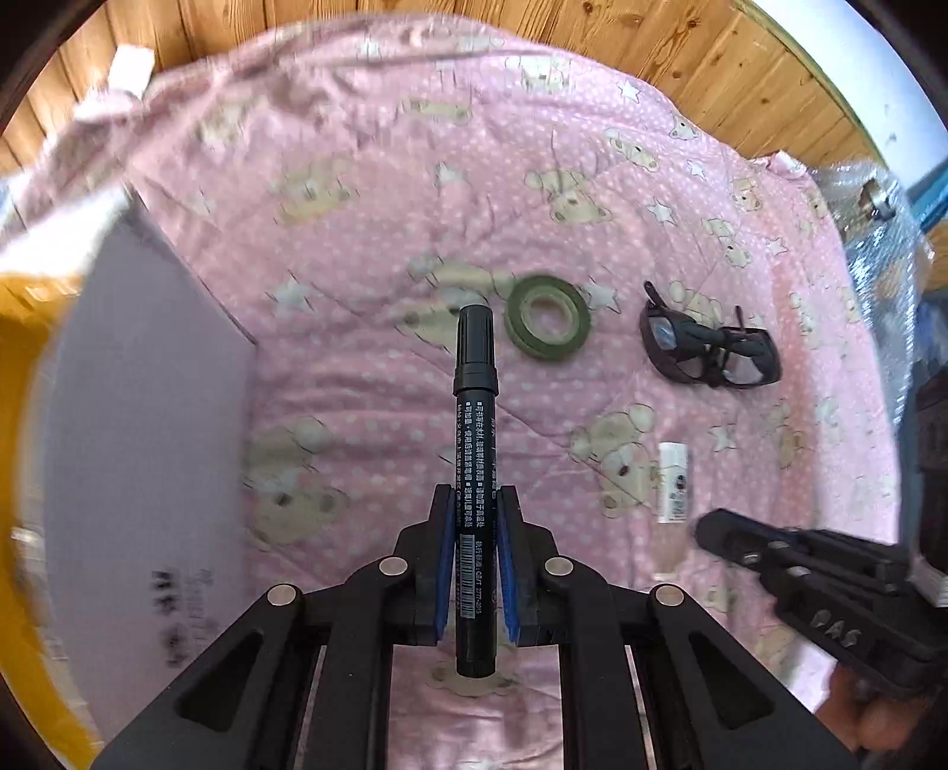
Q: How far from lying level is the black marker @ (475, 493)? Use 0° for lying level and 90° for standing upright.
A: 1 degree.
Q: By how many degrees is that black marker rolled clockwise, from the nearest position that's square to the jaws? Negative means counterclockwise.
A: 1
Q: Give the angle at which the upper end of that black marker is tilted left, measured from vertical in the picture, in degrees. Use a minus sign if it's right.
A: -1
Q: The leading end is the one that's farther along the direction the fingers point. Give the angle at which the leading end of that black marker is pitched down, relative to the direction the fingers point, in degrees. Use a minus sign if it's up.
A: -61
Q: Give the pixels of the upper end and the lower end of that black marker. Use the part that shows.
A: (477, 304) and (473, 679)
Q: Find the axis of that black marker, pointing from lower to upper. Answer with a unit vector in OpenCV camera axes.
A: x=0.01, y=-0.96, z=0.29
